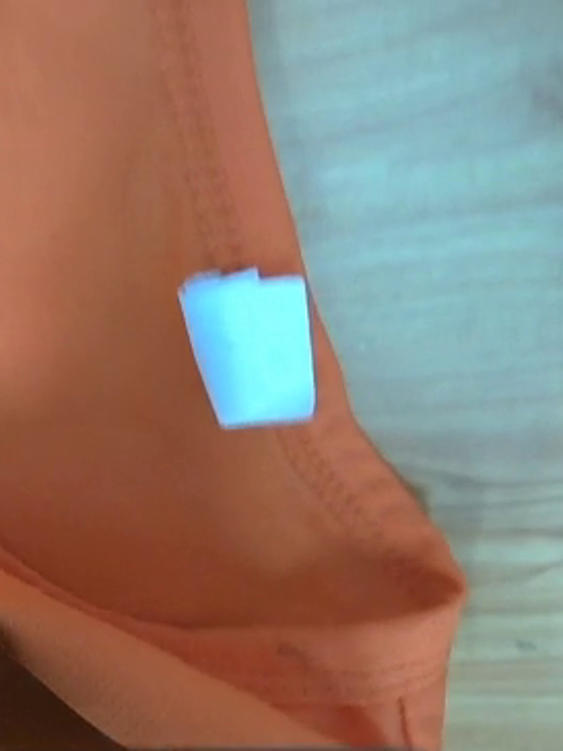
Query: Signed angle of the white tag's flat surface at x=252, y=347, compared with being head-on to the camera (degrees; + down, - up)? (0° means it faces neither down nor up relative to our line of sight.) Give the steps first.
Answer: Normal (right, down, forward): (0.08, 0.46, -0.89)
Result: 25
